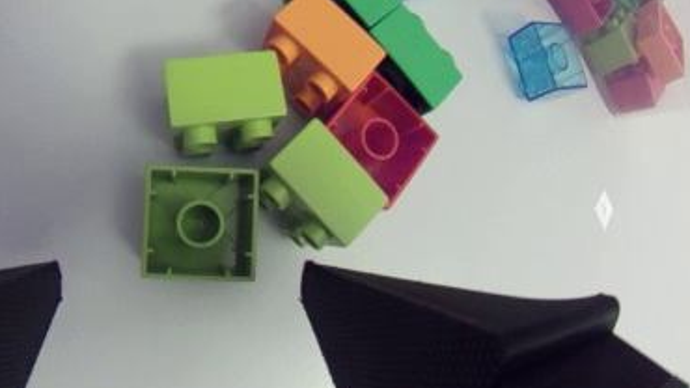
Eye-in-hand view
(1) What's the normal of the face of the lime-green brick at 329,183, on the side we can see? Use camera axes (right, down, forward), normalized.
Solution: x=0.38, y=-0.09, z=-0.92
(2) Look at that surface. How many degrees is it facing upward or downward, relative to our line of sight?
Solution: 7° up
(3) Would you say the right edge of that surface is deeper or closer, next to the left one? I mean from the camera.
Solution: Deeper
